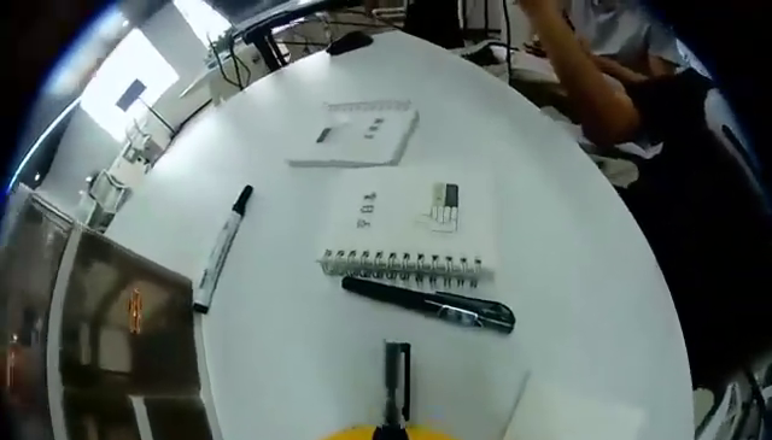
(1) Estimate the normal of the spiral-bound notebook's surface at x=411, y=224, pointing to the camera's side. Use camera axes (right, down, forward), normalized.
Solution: [-0.19, -0.55, -0.81]
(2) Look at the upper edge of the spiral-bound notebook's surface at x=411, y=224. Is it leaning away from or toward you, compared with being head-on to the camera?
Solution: away from me
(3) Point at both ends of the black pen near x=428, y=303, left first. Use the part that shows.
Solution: x=341, y=284 and x=514, y=322
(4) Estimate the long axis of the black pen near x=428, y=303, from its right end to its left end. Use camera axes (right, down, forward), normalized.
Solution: [-0.95, -0.12, 0.30]
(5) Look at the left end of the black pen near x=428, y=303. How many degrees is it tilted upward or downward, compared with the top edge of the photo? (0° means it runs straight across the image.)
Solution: 12 degrees upward
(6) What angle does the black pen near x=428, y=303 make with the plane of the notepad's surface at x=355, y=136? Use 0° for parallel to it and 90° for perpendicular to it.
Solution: 0 degrees
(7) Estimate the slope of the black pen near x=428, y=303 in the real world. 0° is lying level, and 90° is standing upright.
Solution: 0 degrees
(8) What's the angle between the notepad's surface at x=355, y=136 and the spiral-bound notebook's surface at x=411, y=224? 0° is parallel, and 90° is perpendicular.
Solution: 2 degrees
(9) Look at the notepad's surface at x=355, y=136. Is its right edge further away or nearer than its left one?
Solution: nearer
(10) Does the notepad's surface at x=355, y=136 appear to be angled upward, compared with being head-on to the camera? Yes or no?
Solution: yes
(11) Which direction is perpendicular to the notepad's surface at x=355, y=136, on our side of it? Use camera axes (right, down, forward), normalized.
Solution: [-0.20, -0.52, -0.83]
